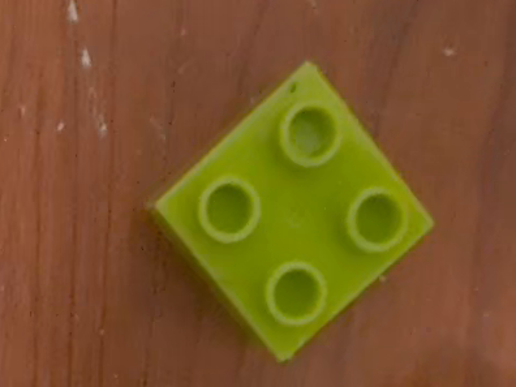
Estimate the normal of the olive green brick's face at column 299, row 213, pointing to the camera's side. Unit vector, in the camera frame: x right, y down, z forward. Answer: [0.23, -0.02, -0.97]
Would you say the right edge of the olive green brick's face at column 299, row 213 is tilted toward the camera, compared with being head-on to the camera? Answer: No
